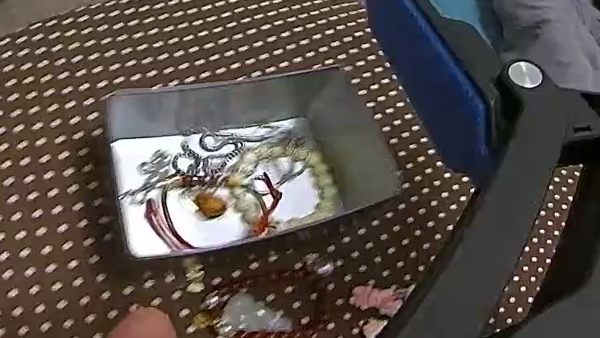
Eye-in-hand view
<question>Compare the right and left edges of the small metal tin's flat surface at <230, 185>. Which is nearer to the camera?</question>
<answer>left</answer>
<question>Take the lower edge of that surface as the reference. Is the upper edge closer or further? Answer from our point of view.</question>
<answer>further</answer>
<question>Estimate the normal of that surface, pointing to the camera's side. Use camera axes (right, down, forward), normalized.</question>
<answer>[0.36, -0.37, -0.86]</answer>
